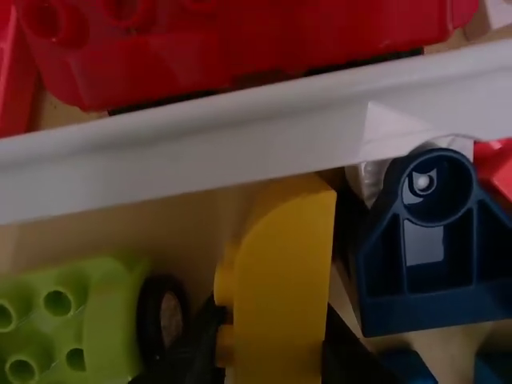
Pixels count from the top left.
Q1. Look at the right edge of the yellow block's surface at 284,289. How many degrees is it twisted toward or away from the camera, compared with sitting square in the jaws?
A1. 4 degrees toward the camera.

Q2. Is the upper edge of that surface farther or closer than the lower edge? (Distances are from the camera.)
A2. Closer.

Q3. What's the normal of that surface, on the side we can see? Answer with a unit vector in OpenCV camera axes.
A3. x=-0.09, y=0.22, z=-0.97

